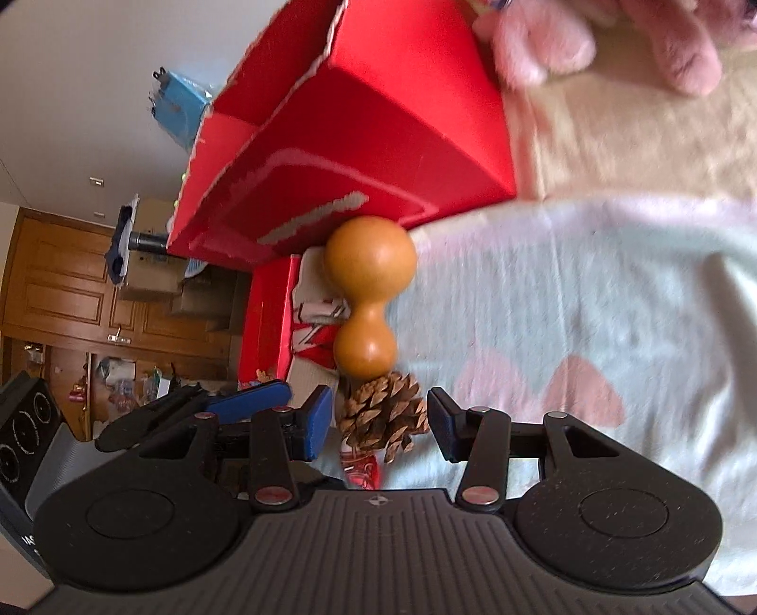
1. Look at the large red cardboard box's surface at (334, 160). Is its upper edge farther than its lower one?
no
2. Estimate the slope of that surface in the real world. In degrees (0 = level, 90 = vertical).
90 deg
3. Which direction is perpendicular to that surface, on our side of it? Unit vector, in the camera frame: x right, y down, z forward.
[-0.05, 0.98, -0.19]
